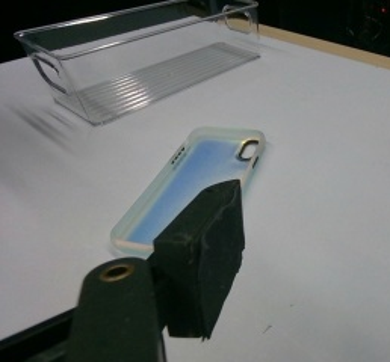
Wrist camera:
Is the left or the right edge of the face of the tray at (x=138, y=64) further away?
the right edge

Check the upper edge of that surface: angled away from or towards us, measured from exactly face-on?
towards us

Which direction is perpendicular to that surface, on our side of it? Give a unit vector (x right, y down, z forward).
(0.66, 0.58, -0.48)

